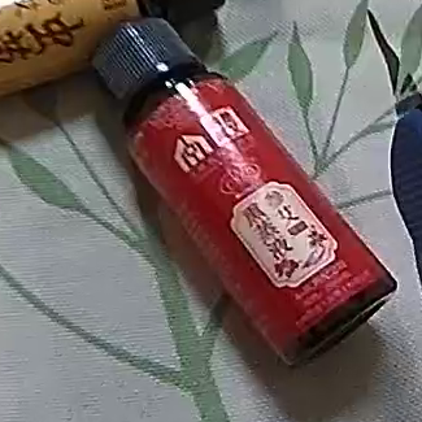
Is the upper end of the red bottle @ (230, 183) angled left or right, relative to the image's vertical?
left
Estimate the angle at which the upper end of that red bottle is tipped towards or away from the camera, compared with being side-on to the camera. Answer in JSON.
{"direction": "away", "degrees": 22}
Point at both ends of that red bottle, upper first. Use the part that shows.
(117, 29) and (344, 335)
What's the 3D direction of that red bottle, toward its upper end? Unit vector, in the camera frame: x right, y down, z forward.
[-0.54, -0.77, 0.34]
